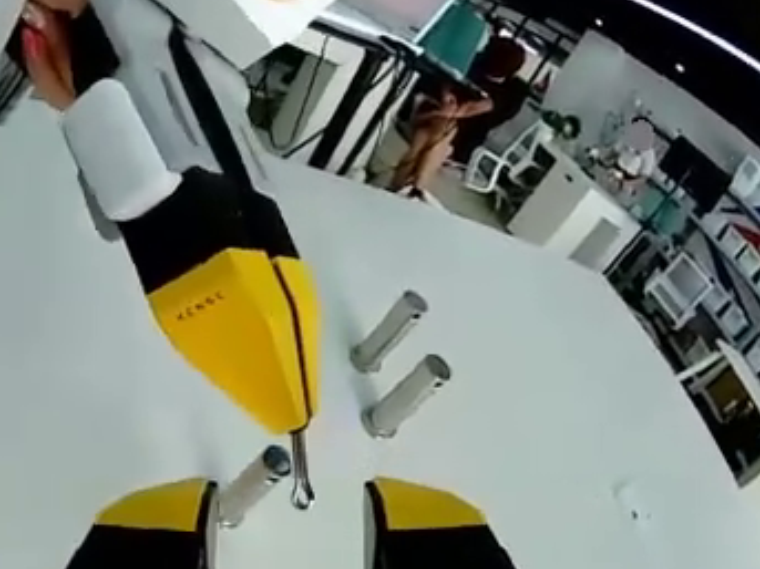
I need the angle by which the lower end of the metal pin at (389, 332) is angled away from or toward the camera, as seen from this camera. away by 31°
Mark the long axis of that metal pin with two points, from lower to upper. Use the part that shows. (356, 367) and (421, 296)
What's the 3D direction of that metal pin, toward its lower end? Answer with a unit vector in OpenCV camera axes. x=-0.56, y=0.69, z=0.46
